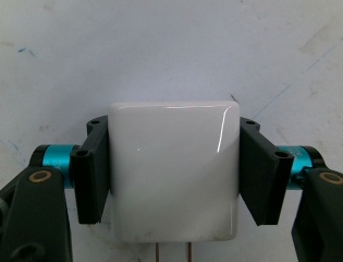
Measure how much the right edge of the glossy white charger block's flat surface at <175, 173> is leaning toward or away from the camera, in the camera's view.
away by 5 degrees
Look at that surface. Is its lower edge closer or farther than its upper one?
farther
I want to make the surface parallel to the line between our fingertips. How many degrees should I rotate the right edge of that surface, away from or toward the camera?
turn it away from the camera by 1 degree
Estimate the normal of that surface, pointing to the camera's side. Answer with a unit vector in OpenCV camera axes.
[0.08, 0.08, -0.99]
